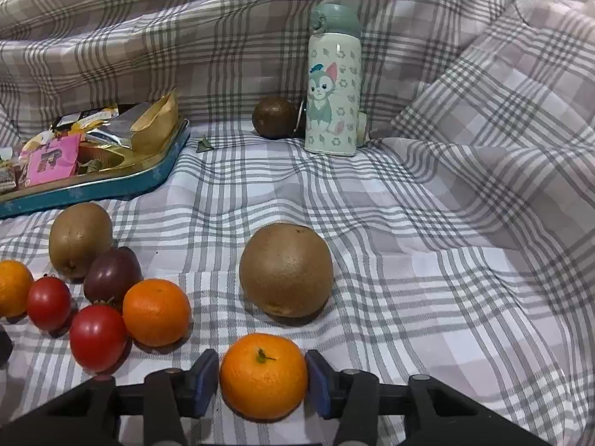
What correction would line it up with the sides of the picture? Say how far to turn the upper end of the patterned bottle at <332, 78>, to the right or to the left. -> Turn it to the left by 3 deg.
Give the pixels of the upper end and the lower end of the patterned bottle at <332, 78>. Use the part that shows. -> <335, 3> and <327, 154>
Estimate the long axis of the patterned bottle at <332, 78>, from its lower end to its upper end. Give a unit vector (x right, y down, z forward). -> x=0.08, y=-0.94, z=-0.33
